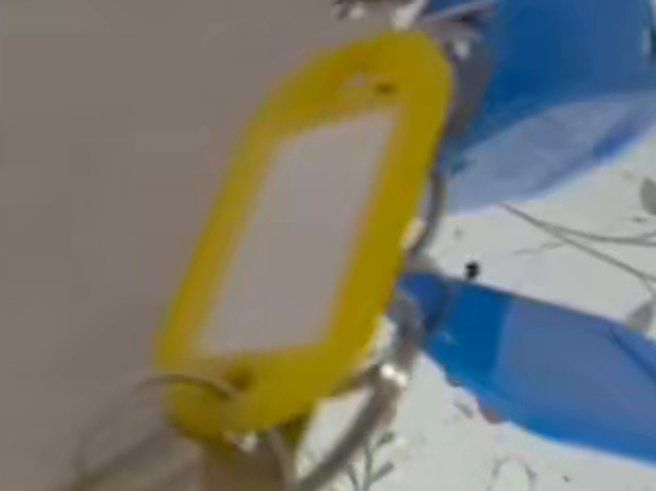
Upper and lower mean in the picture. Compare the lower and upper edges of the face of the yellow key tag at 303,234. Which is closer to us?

the lower edge

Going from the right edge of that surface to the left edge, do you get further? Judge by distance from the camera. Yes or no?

yes

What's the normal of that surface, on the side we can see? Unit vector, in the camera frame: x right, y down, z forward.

(-0.43, -0.62, -0.65)

